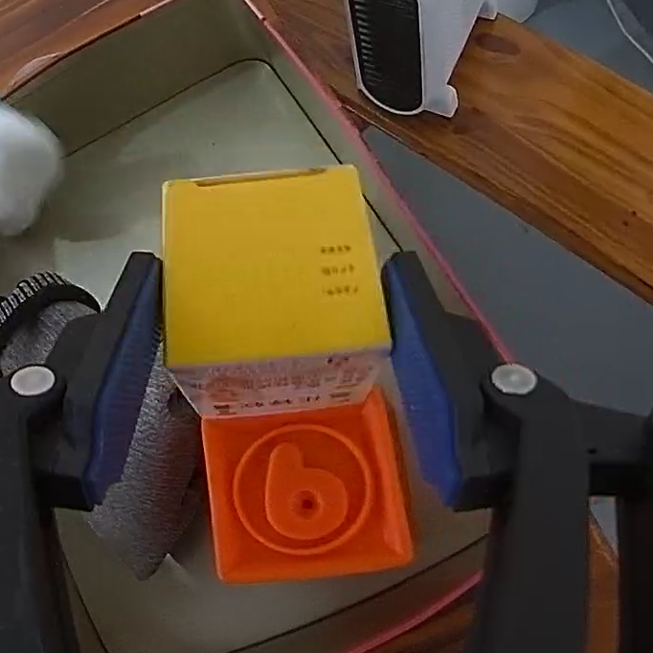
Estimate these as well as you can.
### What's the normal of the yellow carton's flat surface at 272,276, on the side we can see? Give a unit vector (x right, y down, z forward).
[0.06, -0.33, -0.94]

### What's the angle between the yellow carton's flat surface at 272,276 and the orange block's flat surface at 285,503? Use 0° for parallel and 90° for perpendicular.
14°

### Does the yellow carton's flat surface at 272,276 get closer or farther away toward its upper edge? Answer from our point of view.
Farther away

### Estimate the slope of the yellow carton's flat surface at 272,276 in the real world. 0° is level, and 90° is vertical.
13°

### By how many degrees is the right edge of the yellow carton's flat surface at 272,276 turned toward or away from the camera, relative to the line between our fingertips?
1° toward the camera

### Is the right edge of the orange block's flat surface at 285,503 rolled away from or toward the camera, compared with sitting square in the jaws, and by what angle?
15° toward the camera

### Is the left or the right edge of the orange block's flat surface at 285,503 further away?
The left edge

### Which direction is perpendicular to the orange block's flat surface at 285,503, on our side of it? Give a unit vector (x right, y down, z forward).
[-0.18, -0.28, -0.94]

